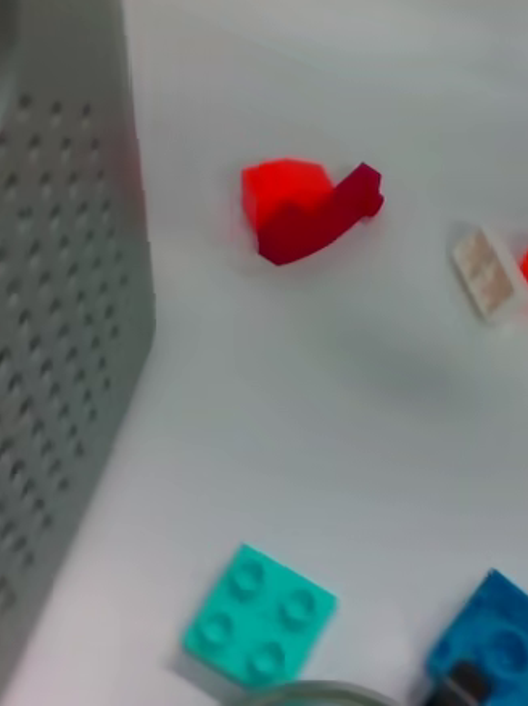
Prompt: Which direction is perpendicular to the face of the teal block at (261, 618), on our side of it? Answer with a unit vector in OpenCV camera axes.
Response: (-0.01, -0.50, -0.87)

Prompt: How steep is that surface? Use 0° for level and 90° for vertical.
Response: 3°.

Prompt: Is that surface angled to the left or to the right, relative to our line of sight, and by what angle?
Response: 1° left.

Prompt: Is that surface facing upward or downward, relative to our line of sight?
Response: Up.

